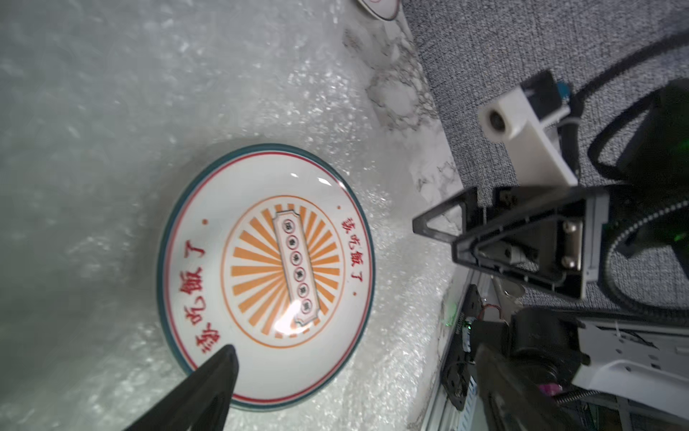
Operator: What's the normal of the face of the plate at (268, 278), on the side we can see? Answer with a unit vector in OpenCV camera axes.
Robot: x=0.70, y=-0.15, z=-0.70
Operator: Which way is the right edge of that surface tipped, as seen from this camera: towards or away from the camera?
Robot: away from the camera
